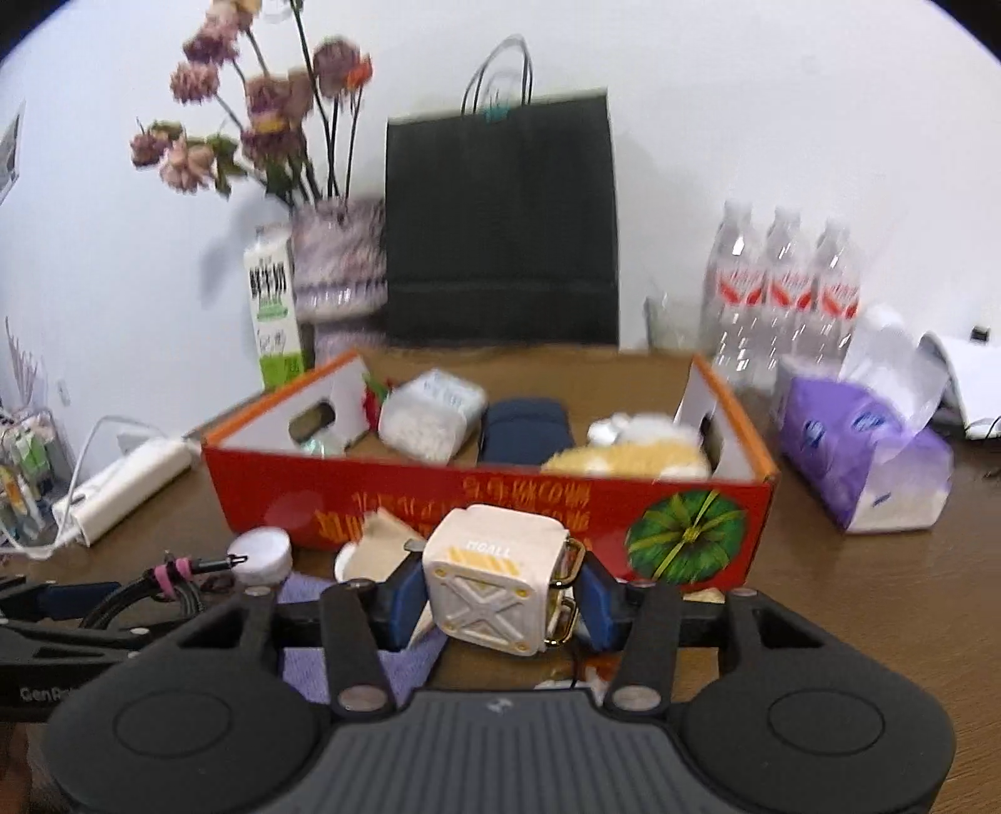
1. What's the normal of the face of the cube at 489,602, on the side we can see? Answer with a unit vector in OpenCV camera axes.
(-0.29, 0.38, -0.88)
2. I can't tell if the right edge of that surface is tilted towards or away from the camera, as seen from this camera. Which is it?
Towards
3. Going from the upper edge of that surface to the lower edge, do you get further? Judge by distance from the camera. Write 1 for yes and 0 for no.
1
